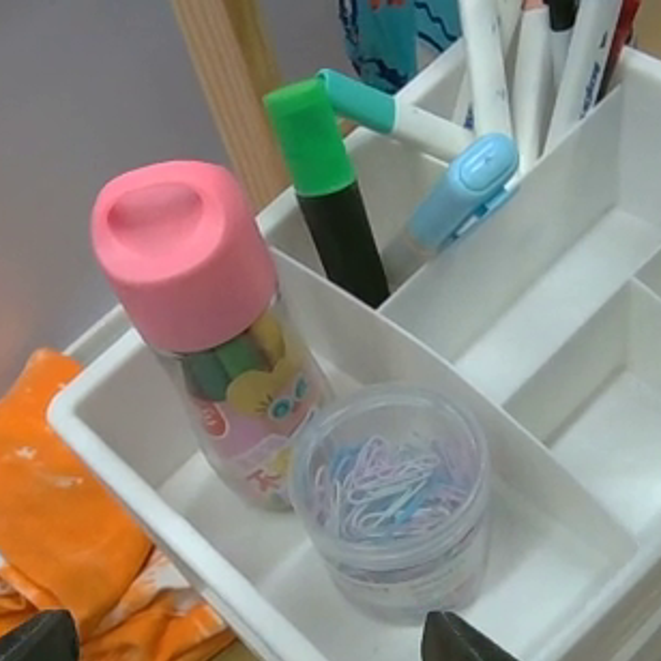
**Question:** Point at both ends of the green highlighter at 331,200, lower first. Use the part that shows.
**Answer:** 370,308 and 288,84

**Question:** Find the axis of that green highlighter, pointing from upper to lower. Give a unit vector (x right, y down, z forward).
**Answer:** (0.35, 0.87, 0.34)

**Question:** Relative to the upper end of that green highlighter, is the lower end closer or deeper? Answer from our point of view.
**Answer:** deeper

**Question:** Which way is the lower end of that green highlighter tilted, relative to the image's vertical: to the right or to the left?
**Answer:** right

